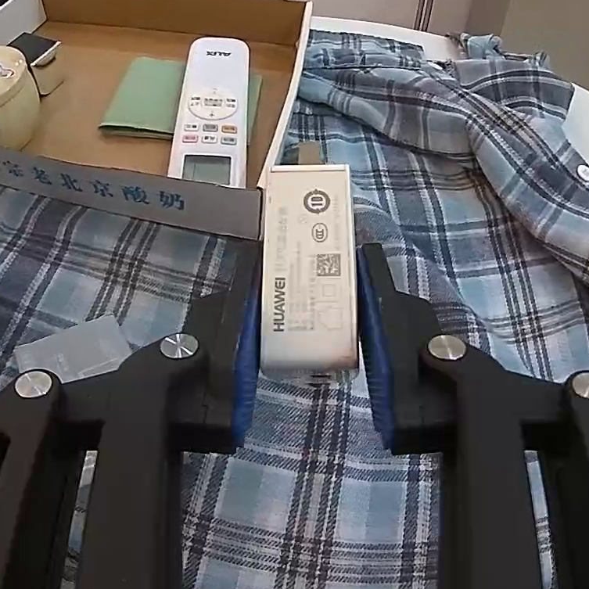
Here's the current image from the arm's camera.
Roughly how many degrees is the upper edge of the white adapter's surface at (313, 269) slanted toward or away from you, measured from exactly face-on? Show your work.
Normal (right, down, forward): [-0.05, -0.27, -0.96]
Result: 19 deg away
